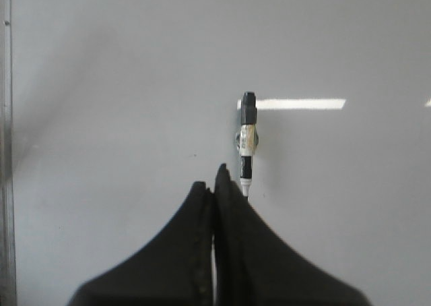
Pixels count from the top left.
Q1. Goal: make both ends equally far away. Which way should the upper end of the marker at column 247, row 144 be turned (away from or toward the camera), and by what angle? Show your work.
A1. Ends: upper column 249, row 92; lower column 245, row 197
Axis, lower to upper (right, down, forward): [0.05, -1.00, -0.07]
Result: turn it away from the camera by 2°

